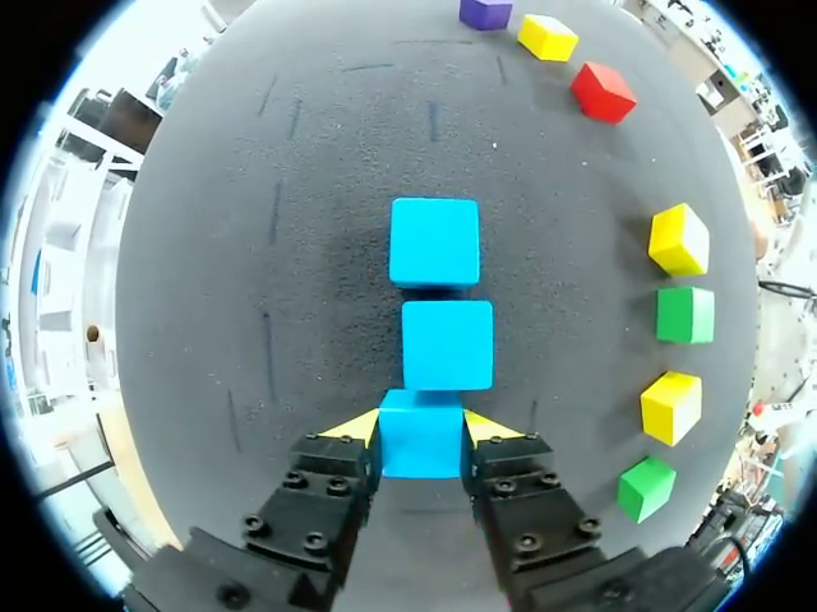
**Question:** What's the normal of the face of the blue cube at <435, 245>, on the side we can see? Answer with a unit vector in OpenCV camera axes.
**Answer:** (-0.07, -0.03, -1.00)

